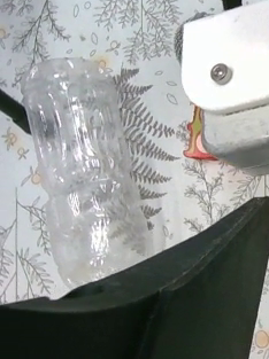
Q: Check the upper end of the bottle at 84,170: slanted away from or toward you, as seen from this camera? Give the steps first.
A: Ends: upper 62,58; lower 105,278
Axis, lower to upper (right, down, forward): (-0.19, -0.97, 0.13)
Result: Away from me.
